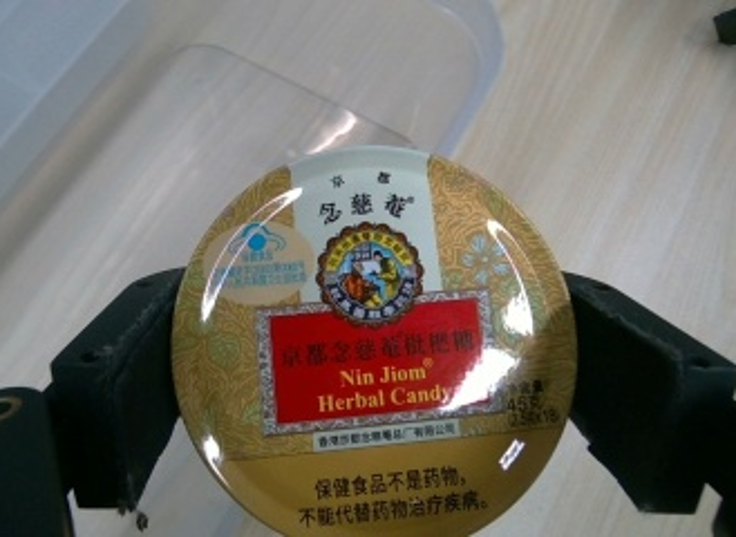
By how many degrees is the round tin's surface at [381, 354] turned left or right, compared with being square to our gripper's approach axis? 2 degrees right.
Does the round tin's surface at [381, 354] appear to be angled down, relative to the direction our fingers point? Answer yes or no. No.
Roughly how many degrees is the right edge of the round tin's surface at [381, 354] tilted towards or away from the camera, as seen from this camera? 9 degrees away from the camera.
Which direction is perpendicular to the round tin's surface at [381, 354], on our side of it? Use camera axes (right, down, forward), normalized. [0.13, -0.09, -0.99]
